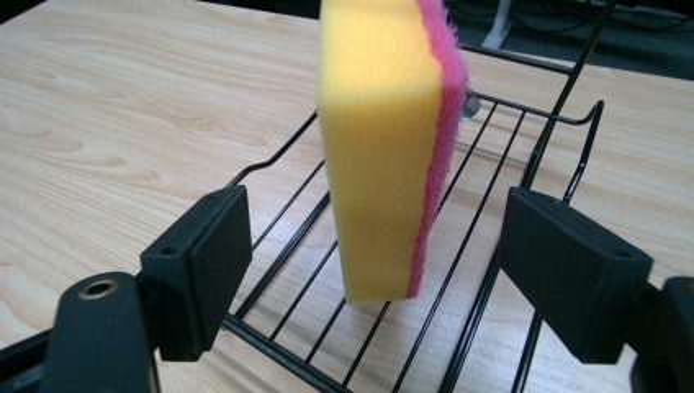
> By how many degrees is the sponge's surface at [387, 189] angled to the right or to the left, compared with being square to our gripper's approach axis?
Right by 1°.
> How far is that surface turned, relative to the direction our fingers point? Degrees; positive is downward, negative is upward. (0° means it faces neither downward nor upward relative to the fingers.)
34
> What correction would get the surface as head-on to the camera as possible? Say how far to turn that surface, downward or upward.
Turn it up by 51°.
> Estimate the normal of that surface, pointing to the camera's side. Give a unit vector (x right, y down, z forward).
[0.02, 0.78, -0.62]
